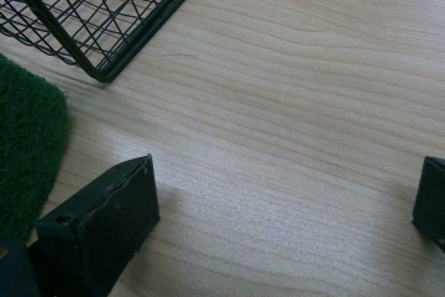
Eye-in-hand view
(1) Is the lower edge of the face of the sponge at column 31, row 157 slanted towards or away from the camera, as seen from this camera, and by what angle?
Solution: away by 3 degrees
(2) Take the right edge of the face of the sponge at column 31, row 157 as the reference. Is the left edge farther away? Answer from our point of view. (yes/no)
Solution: no
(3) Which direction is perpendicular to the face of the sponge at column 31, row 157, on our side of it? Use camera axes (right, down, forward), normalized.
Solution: [0.99, 0.03, -0.11]
